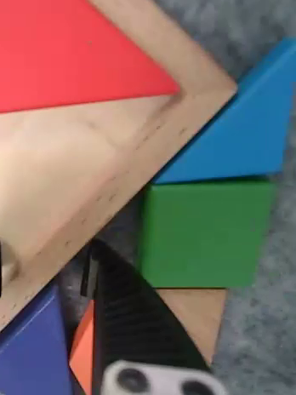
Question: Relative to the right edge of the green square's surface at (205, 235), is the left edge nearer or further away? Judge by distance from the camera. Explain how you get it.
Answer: Normal (right, down, forward): (0.23, 0.40, -0.89)
Result: nearer

